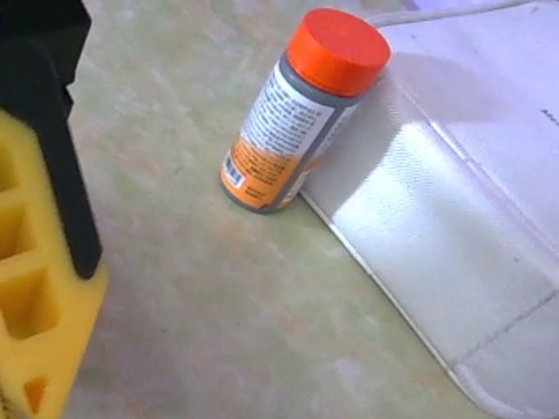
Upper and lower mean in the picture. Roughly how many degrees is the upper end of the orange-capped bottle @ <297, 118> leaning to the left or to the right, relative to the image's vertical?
right by 30 deg

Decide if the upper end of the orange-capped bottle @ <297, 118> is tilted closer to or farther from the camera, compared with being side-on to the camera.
closer

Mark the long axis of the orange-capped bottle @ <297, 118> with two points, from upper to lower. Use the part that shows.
<356, 17> and <246, 206>

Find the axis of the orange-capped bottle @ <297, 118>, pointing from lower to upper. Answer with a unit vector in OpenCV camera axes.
x=0.43, y=-0.72, z=-0.55

